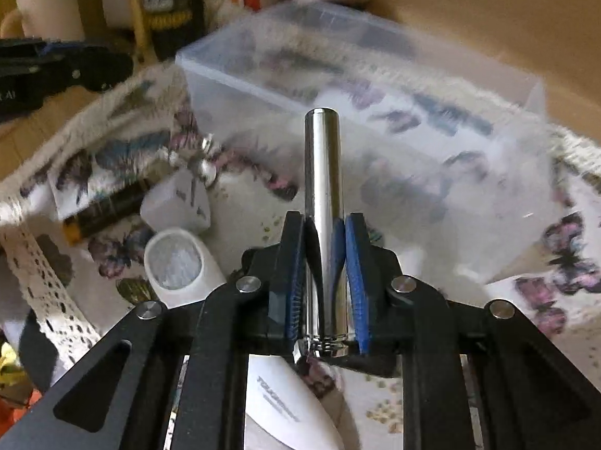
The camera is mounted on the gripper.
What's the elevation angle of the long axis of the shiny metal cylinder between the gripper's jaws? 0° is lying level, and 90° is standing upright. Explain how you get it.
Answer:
Ends: upper <322, 108>; lower <328, 358>
Axis, lower to upper (right, down, forward): [0.01, -0.95, 0.31]
Up: [0.01, -0.52, -0.85]
Result: 13 degrees
